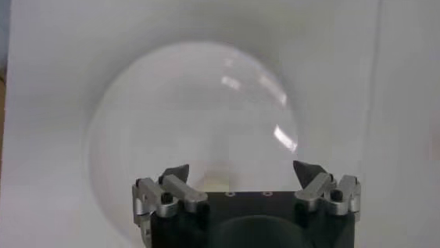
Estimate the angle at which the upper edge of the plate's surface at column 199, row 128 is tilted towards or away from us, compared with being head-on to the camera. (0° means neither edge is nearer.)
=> 7° towards
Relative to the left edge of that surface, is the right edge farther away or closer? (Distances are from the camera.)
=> farther away
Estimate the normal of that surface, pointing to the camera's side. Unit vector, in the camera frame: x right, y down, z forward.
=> (0.30, 0.10, -0.95)
